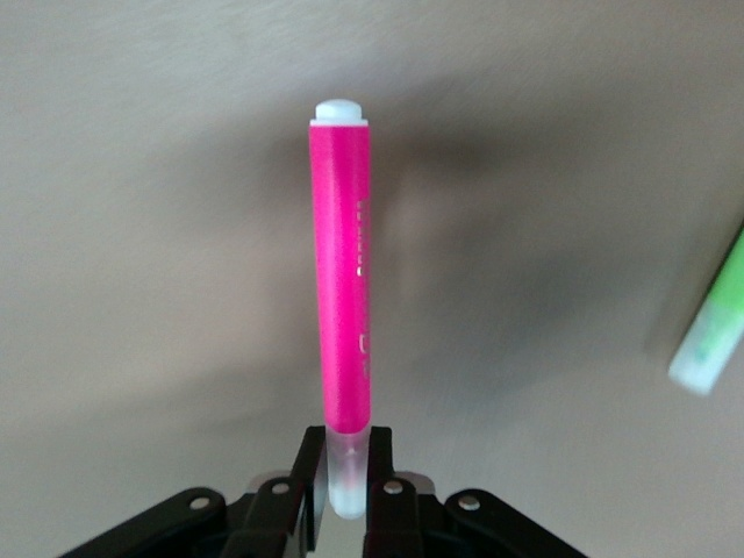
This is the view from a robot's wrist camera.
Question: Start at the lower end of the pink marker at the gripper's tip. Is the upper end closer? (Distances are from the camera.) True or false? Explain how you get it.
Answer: Ends: upper (337,100); lower (349,518)
Axis, lower to upper (right, down, forward): x=0.00, y=-0.94, z=-0.33
Result: true

